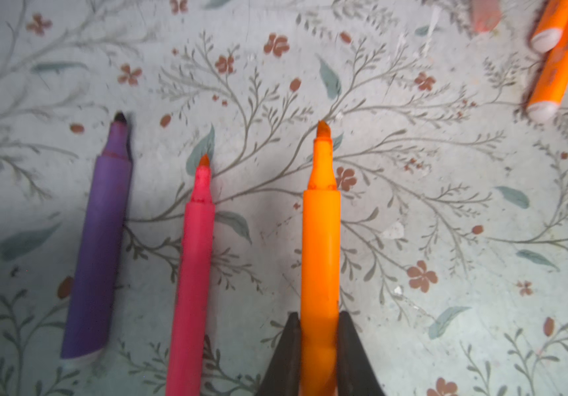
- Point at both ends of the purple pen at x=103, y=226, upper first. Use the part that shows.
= x=121, y=112 and x=83, y=358
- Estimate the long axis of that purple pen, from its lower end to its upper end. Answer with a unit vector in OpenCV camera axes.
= [0.05, -0.99, 0.13]
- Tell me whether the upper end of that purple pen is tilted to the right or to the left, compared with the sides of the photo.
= to the right
